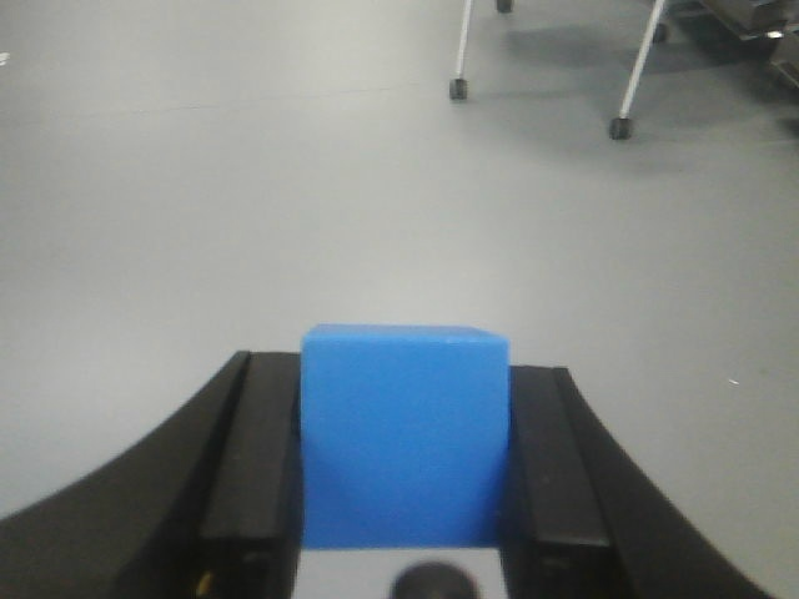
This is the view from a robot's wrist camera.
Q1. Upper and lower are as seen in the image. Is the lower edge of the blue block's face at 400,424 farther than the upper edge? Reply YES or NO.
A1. YES

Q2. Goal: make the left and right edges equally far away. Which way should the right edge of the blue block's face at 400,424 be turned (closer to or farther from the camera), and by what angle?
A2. turn it closer to the camera by 3°

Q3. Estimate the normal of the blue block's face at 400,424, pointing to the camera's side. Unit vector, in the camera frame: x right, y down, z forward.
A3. [0.05, 0.29, -0.96]

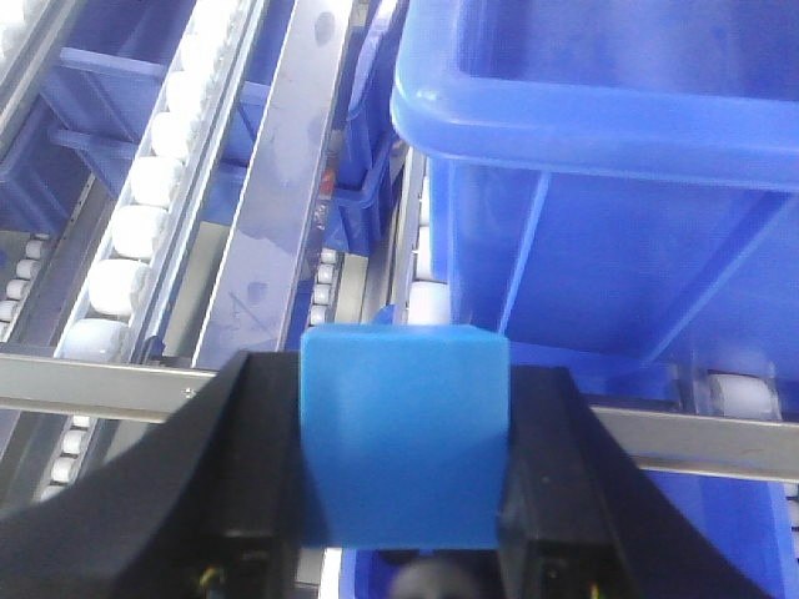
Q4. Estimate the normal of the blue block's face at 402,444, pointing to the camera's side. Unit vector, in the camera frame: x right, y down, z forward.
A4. [0.03, 0.12, -0.99]

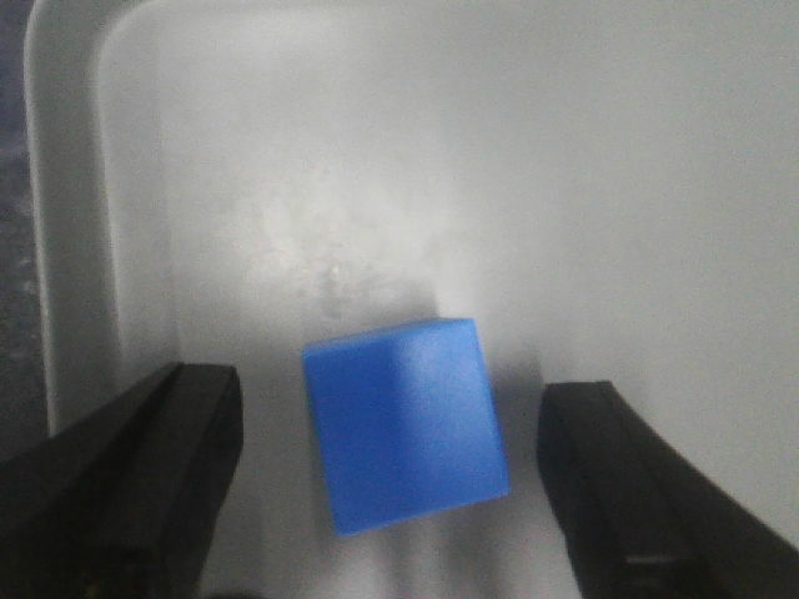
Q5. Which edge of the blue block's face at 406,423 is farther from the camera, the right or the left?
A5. the right edge

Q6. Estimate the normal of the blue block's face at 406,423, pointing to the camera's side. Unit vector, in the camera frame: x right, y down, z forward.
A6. [0.15, -0.05, -0.99]

